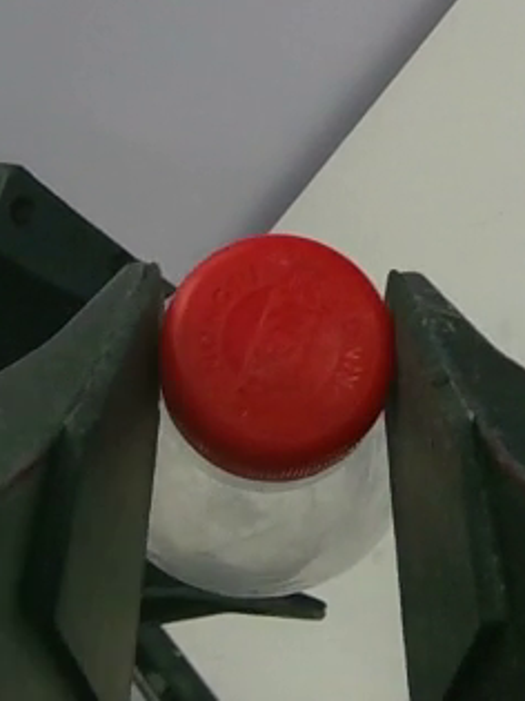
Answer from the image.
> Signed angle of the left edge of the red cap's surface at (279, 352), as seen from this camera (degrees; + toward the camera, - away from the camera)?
0
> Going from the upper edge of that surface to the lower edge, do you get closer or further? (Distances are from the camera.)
closer
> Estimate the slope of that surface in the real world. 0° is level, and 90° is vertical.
33°
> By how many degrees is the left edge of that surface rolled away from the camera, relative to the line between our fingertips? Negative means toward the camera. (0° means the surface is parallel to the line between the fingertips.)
0
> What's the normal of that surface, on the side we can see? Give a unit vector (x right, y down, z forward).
[-0.02, -0.32, -0.95]
